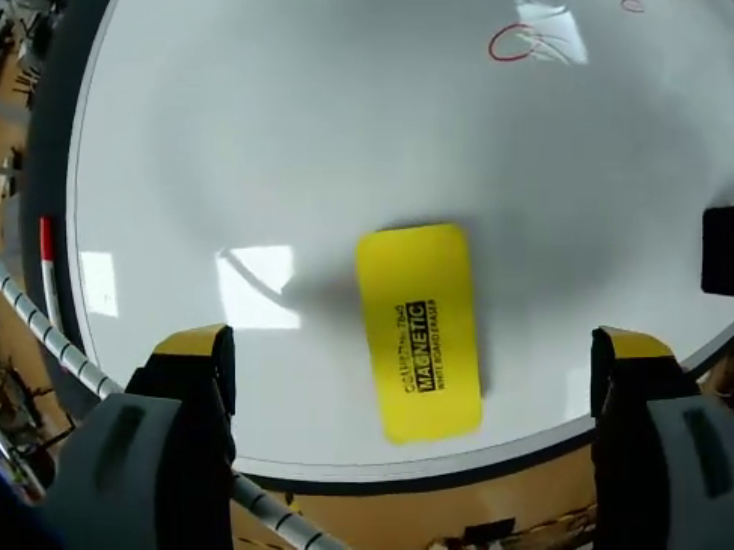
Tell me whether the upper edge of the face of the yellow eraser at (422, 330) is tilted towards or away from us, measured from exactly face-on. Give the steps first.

Normal (right, down, forward): [-0.07, 0.13, -0.99]
Result: Towards us

